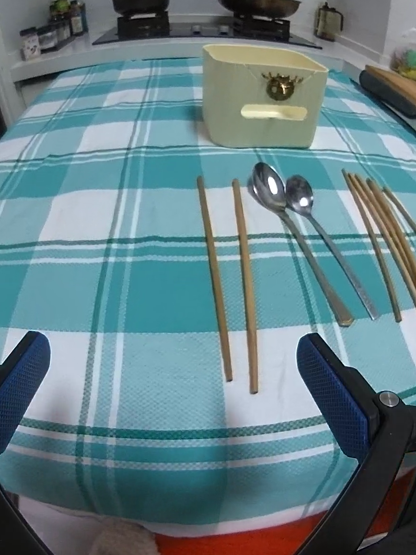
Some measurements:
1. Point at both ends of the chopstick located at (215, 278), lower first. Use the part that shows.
(229, 381) and (199, 176)
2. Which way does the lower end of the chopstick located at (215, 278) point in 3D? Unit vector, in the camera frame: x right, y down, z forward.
(0.11, 0.81, -0.57)
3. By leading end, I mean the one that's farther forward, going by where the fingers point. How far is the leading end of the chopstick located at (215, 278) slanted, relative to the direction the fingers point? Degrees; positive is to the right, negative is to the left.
-2
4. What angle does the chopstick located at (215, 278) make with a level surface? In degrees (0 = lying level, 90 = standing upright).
1°.
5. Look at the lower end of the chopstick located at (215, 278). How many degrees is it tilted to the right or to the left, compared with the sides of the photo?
8° to the right.
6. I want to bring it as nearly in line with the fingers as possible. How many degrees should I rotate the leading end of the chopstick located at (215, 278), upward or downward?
Turn it 34° downward.
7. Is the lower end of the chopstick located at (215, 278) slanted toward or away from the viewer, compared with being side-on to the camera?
Toward the viewer.
